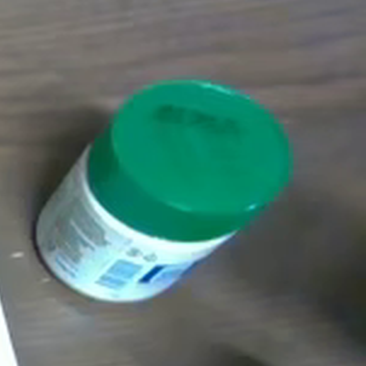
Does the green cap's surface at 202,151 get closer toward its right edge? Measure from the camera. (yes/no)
no
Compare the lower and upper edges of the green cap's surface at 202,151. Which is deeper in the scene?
the upper edge
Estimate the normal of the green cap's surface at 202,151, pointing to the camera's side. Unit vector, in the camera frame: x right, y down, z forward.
x=0.38, y=-0.51, z=-0.77
